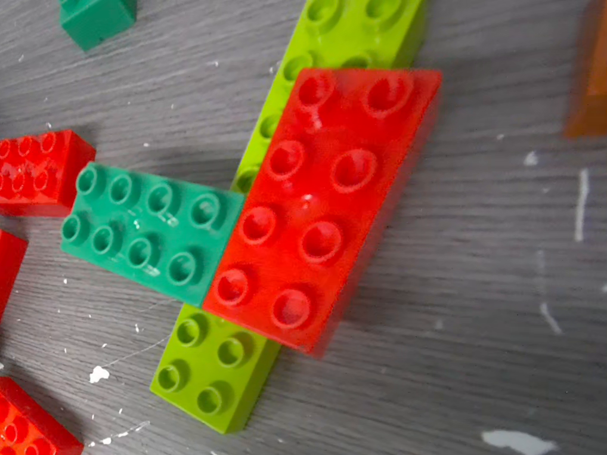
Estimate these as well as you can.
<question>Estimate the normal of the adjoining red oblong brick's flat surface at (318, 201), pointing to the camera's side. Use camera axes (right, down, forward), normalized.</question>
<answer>x=-0.15, y=-0.31, z=-0.94</answer>
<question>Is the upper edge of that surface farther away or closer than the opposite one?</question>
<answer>Farther away</answer>
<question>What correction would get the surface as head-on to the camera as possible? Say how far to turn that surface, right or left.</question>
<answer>Turn it 8 deg right</answer>
